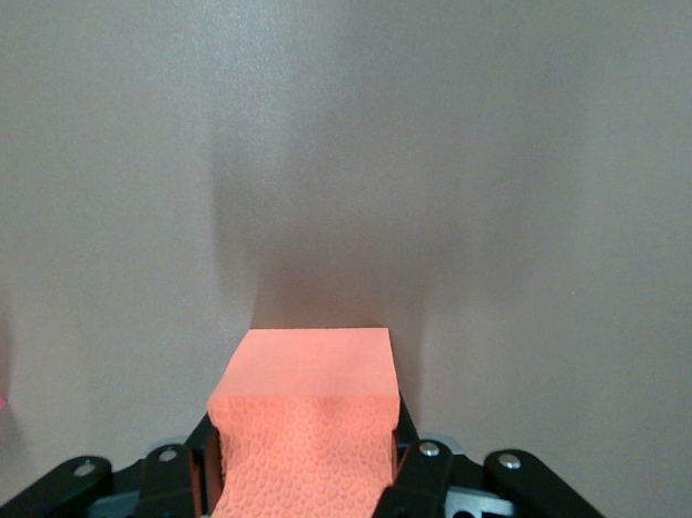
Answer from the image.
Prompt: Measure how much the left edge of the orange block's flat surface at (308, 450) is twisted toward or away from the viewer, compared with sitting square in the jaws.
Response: away from the viewer by 3°

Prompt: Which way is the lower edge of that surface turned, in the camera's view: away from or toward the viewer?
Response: away from the viewer

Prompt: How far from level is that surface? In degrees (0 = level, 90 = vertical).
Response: 6°

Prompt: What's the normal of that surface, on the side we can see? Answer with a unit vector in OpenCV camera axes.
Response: (-0.03, 0.09, -1.00)

